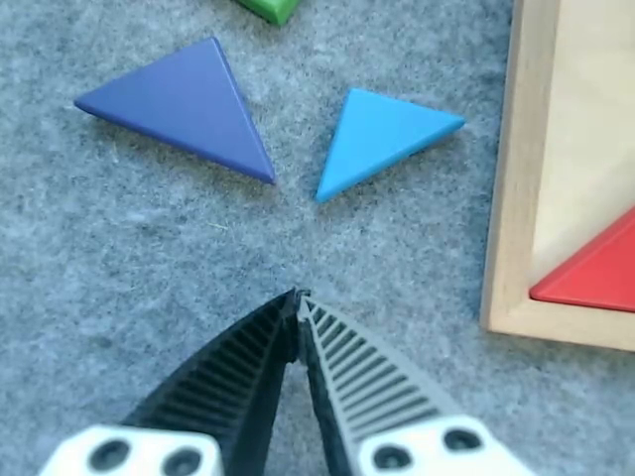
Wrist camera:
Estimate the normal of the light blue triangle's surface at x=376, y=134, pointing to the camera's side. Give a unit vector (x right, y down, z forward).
(-0.06, -0.04, -1.00)
